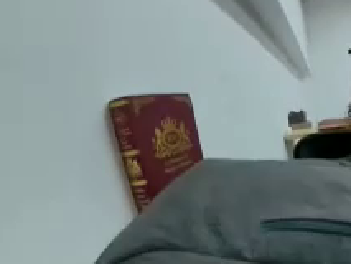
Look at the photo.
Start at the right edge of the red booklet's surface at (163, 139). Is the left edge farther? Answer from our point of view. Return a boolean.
False
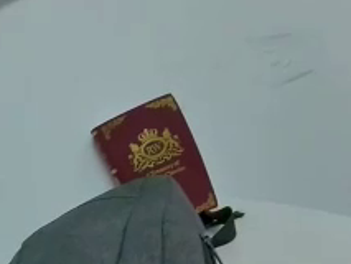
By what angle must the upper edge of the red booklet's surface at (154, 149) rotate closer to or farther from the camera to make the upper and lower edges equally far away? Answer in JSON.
{"turn": "closer", "degrees": 6}
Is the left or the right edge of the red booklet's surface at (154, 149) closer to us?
The left edge
